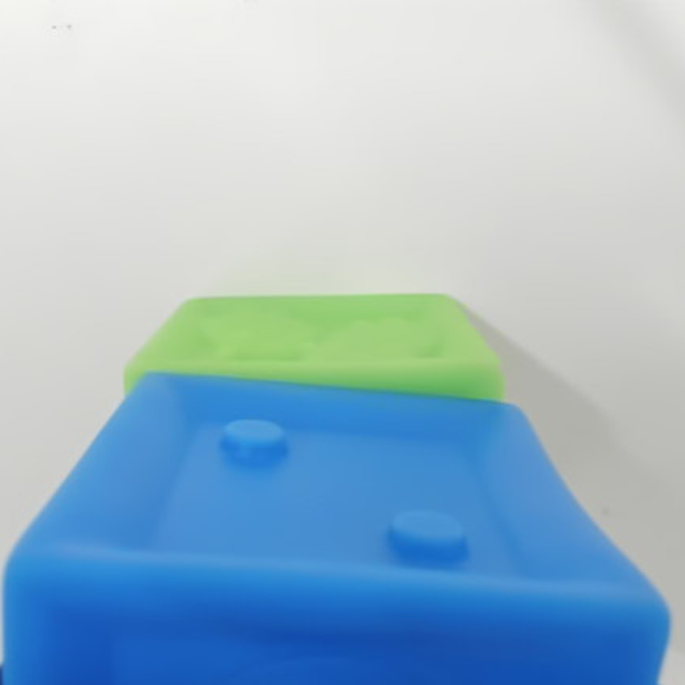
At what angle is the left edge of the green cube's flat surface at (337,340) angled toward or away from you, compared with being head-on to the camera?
0°
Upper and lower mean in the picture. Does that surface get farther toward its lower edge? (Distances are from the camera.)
no
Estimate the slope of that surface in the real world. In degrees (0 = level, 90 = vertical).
89°
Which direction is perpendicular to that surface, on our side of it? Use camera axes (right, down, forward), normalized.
(0.00, -0.97, -0.25)
